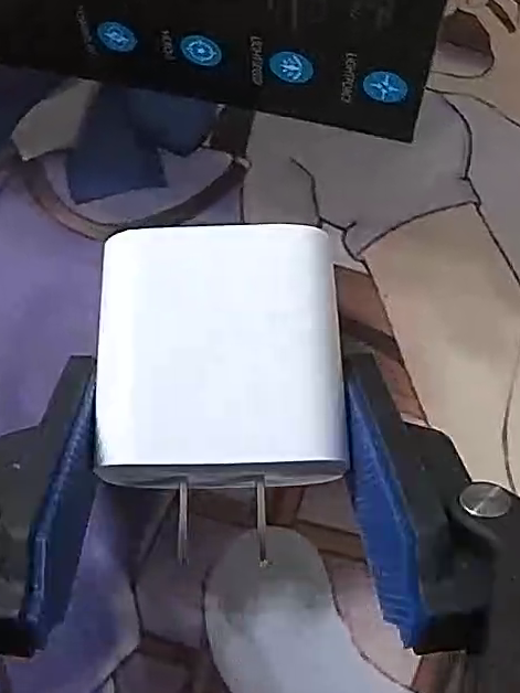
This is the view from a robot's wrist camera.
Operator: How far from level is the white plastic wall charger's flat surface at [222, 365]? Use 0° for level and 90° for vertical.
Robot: 1 deg
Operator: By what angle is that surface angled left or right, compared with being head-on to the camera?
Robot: 3 deg left
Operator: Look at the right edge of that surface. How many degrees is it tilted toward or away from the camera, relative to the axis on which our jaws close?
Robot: 4 deg toward the camera
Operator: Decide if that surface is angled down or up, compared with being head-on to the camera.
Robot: Up
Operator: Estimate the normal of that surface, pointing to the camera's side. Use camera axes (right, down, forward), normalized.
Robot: x=-0.01, y=-0.36, z=-0.93
